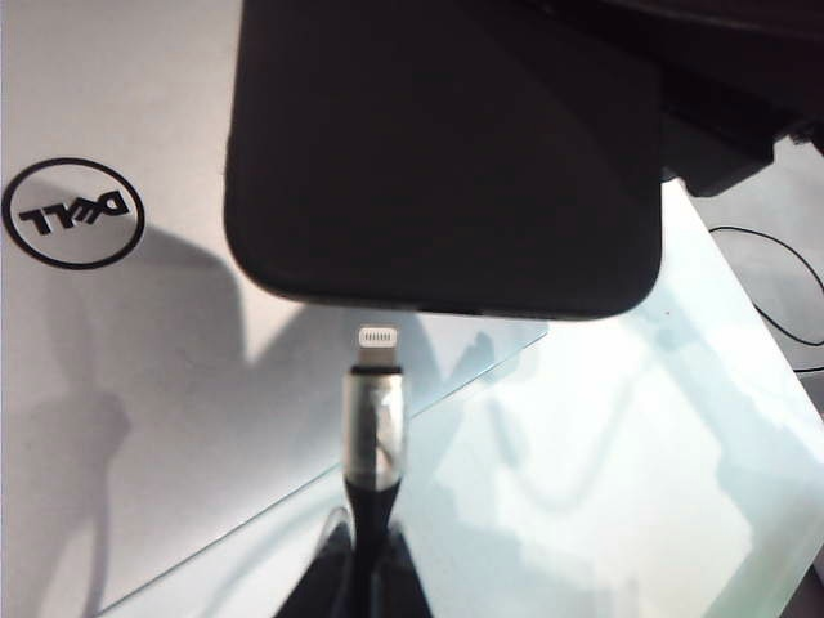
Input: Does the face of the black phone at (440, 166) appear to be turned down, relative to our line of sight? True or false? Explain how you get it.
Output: Normal (right, down, forward): x=0.19, y=-0.09, z=-0.98
Result: False
